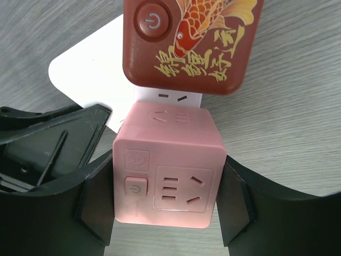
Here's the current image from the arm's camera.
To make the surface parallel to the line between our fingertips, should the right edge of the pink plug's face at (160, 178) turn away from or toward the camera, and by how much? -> turn it 1° toward the camera
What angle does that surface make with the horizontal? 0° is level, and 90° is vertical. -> 26°
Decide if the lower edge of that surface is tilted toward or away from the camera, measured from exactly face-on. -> away
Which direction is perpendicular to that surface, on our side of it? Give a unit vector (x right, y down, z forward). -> (0.02, 0.34, -0.94)
